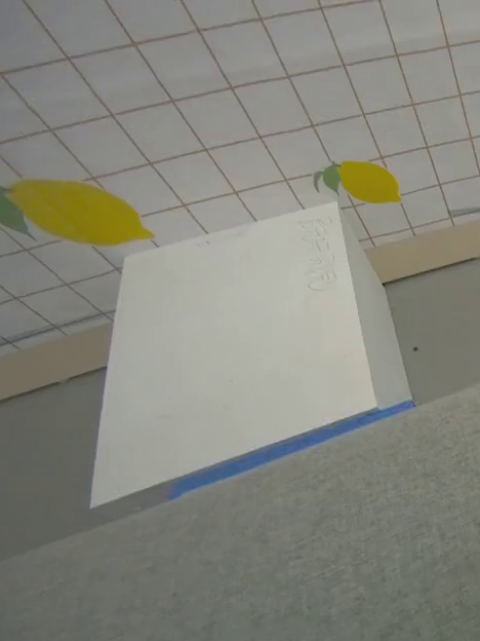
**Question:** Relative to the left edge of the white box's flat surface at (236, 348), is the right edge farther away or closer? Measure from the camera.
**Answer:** closer

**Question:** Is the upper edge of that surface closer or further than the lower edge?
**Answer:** further

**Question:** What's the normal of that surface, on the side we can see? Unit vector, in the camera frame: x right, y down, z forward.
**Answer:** x=-0.49, y=-0.59, z=-0.64

